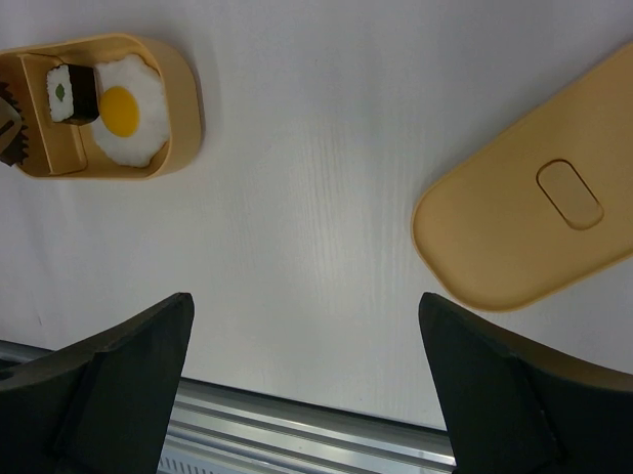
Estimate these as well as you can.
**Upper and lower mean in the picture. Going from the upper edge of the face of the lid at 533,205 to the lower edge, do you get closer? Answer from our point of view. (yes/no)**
no

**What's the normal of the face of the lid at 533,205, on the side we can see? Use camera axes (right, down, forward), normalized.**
[-0.35, 0.30, -0.89]

